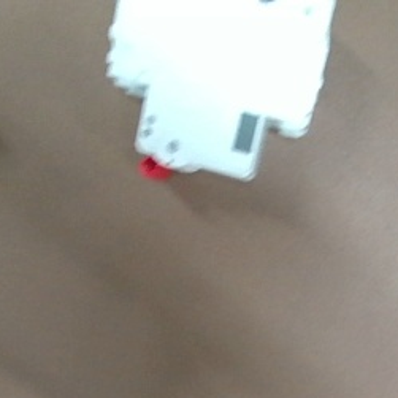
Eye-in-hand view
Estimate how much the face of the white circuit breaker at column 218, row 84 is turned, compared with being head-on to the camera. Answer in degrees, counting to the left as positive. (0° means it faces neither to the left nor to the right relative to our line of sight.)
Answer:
6
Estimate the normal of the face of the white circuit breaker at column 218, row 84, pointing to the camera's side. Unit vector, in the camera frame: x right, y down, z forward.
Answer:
x=-0.13, y=-0.01, z=-0.99
